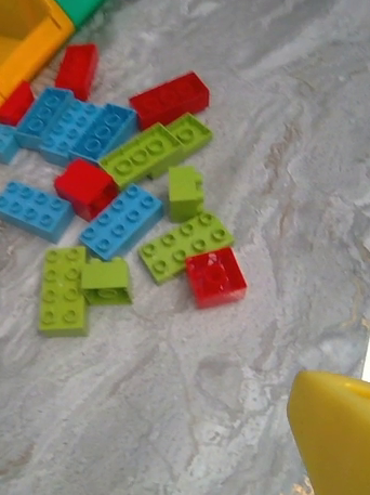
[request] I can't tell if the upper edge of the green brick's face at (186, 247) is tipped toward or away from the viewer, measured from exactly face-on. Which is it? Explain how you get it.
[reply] Normal (right, down, forward): [-0.03, -0.47, -0.88]
Result: away from the viewer
